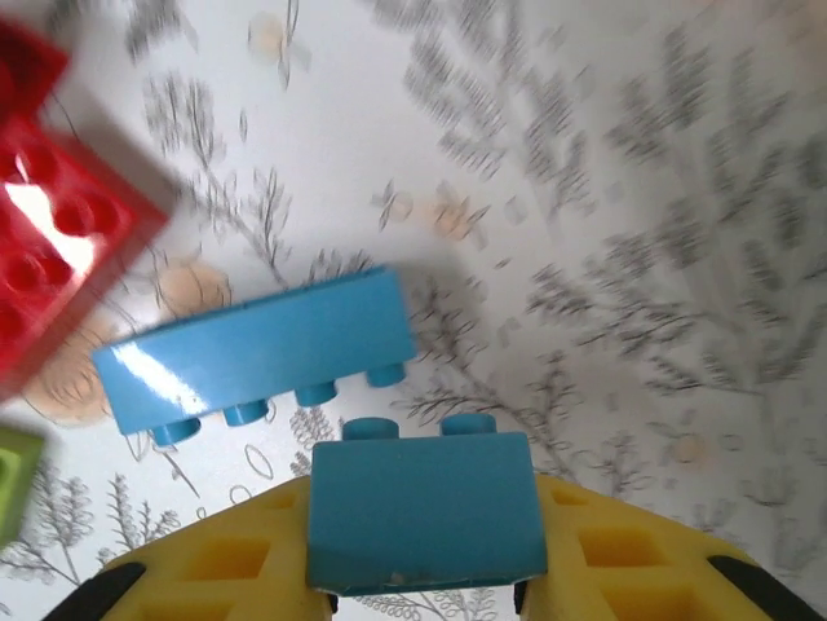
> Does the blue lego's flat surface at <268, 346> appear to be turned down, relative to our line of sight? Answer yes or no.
Yes.
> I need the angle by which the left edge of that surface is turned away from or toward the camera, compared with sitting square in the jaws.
5 deg toward the camera.
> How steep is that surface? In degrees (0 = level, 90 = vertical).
1 deg.
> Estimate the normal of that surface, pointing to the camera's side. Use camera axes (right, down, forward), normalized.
x=0.08, y=0.14, z=-0.99
